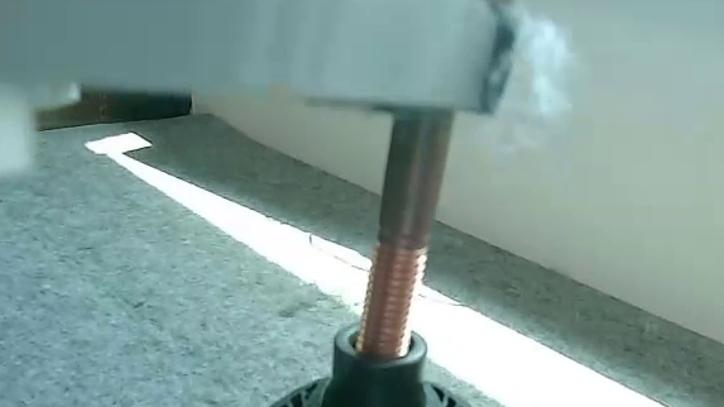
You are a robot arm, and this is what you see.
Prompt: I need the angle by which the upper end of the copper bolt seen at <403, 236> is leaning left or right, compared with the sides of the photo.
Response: 11° right

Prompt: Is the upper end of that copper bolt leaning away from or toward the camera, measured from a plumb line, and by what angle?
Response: 3° away

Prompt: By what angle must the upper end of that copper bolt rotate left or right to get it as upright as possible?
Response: turn it 2° left

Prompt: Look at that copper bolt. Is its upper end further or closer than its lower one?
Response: closer

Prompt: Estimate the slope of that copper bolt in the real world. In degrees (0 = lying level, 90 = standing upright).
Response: 86°

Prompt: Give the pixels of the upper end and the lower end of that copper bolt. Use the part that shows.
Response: <429, 109> and <379, 357>

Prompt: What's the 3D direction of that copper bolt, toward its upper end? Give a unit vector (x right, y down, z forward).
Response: x=0.16, y=-0.93, z=-0.33

